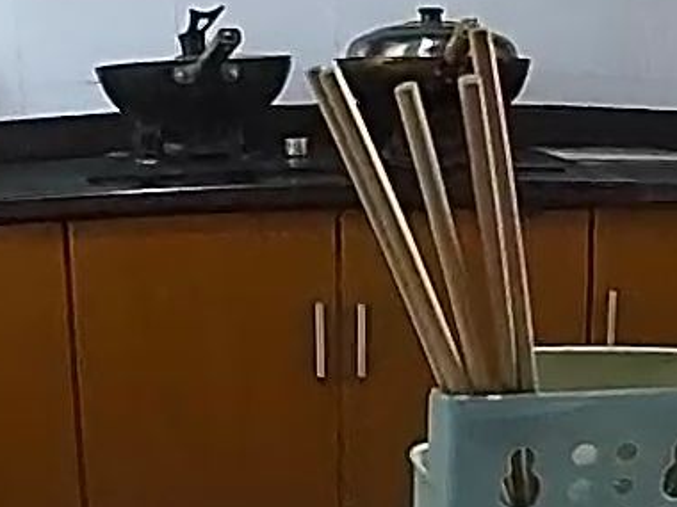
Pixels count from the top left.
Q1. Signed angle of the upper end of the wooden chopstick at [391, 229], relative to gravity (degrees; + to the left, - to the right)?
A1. 22

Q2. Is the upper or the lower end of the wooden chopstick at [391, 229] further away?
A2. Lower

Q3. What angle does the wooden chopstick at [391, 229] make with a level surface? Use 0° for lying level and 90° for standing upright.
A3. 67 deg

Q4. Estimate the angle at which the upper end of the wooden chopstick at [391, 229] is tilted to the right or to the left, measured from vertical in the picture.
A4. Left by 23 deg

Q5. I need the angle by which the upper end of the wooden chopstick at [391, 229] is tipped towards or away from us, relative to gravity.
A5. Towards by 7 deg

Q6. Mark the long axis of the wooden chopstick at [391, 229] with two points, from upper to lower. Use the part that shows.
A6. [320, 66] and [457, 395]

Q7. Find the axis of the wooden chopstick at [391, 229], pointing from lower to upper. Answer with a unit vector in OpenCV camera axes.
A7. x=-0.38, y=-0.90, z=-0.22

